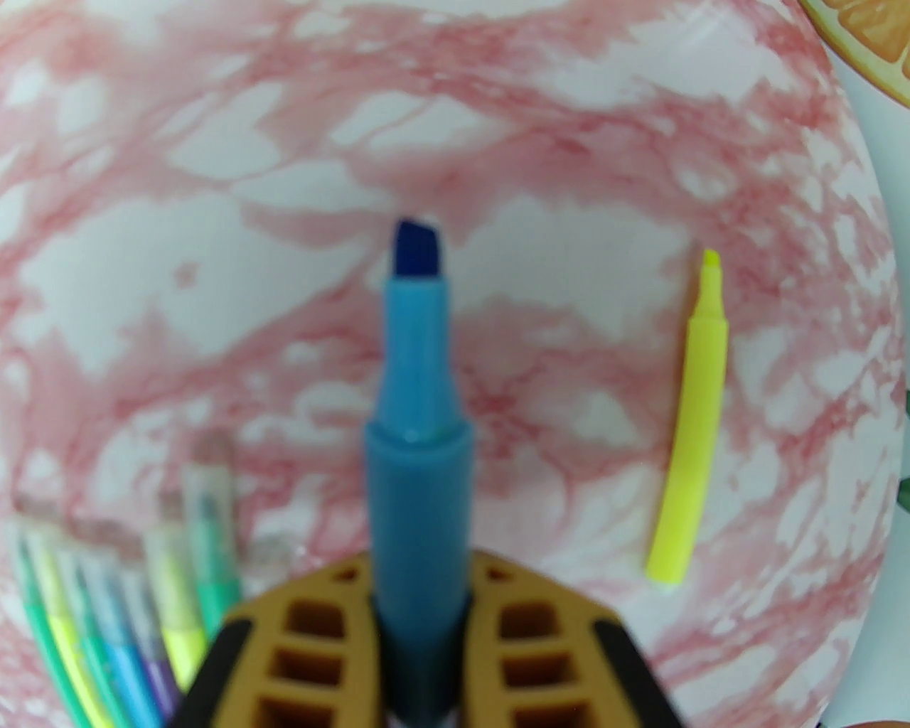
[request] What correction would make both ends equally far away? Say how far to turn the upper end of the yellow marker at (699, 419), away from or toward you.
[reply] Turn it 2 deg toward me
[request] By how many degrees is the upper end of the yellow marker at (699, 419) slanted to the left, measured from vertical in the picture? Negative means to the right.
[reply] -8
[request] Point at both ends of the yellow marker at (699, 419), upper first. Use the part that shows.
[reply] (709, 249) and (663, 583)
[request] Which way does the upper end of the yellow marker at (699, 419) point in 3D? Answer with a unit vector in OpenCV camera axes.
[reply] [0.16, -0.99, 0.07]
